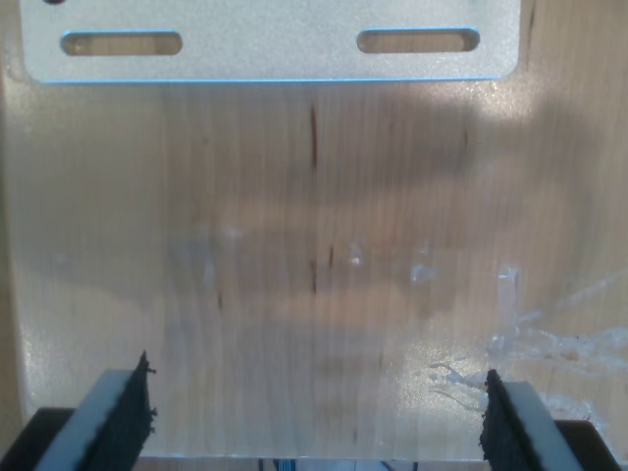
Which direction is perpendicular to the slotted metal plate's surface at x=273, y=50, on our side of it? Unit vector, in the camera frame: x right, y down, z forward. x=-0.01, y=0.24, z=-0.97
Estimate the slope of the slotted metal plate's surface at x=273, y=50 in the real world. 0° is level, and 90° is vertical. 1°.
